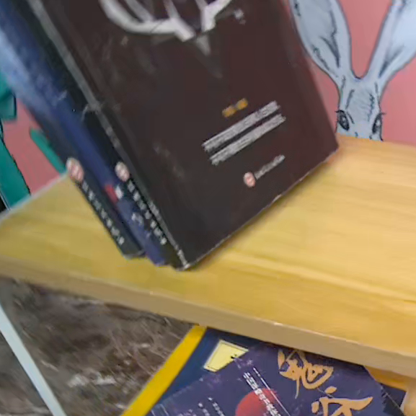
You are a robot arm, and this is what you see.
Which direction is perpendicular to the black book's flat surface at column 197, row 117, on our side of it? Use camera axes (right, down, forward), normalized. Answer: (0.60, -0.25, -0.76)
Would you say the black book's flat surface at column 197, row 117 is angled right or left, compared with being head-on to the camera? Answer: right
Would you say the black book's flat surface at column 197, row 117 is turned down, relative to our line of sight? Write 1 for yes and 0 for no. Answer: 0
